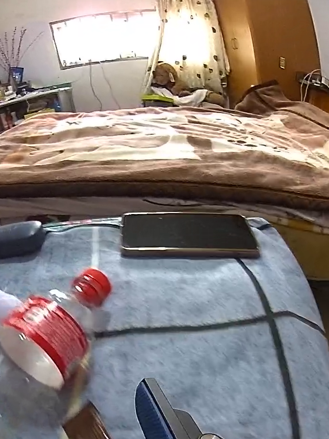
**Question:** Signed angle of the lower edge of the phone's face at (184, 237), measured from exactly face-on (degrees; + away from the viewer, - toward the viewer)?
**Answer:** -54

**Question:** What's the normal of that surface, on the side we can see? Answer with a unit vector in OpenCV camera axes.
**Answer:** (0.01, -0.84, -0.54)

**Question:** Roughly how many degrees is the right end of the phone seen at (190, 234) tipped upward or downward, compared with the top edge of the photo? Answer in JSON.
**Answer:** {"direction": "down", "degrees": 1}

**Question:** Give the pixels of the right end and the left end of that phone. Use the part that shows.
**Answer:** (259, 237) and (121, 235)

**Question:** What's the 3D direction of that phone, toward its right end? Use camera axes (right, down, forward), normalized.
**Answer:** (1.00, -0.03, 0.06)

